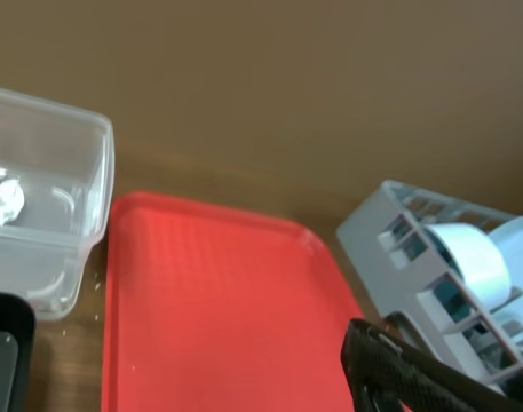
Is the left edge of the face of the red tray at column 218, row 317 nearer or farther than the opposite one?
Nearer
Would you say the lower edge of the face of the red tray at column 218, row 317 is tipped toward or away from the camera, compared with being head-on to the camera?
Toward
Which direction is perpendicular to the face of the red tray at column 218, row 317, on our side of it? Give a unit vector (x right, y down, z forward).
[0.46, -0.72, -0.52]
